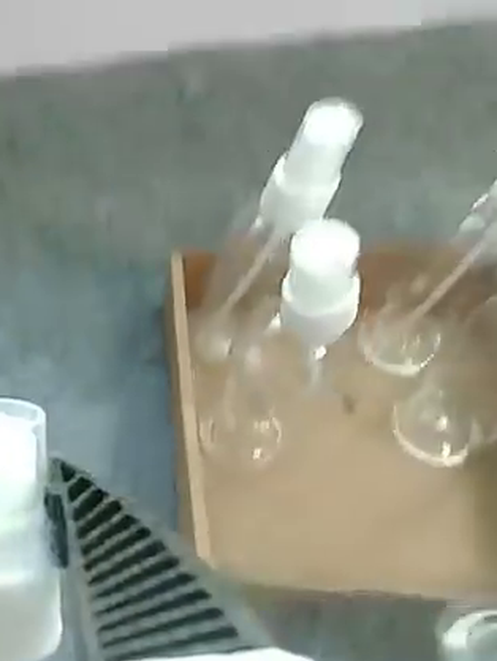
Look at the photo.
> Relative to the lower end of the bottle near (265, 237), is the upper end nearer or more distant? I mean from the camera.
Nearer.
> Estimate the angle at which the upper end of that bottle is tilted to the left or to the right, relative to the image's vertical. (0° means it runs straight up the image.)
To the right by 33 degrees.
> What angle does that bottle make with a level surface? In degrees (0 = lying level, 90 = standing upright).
81 degrees.
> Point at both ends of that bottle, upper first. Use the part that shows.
(351, 104) and (189, 354)
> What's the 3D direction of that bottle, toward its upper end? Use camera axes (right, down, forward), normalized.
x=0.28, y=-0.37, z=-0.88
